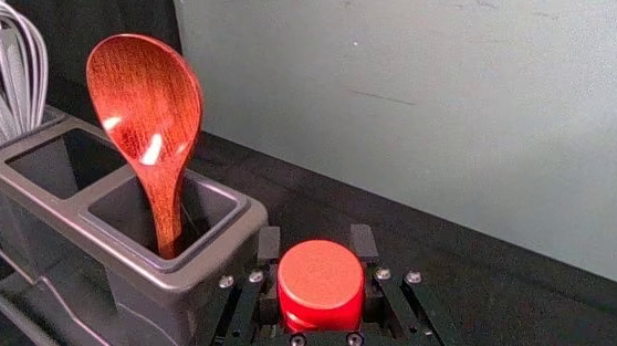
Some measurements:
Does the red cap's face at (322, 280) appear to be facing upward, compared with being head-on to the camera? Yes.
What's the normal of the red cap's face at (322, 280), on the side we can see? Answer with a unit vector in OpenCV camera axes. [-0.01, -0.82, -0.57]
